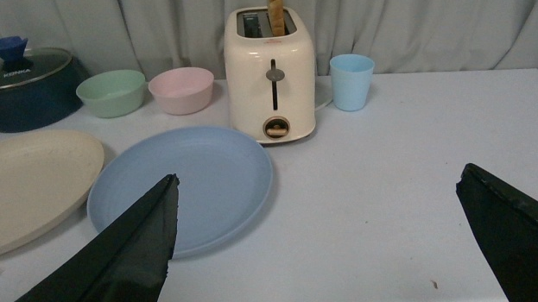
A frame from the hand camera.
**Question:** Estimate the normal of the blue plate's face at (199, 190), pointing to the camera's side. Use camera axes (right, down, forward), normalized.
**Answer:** x=-0.02, y=-0.78, z=-0.62

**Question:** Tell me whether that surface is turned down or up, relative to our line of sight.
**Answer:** Up.

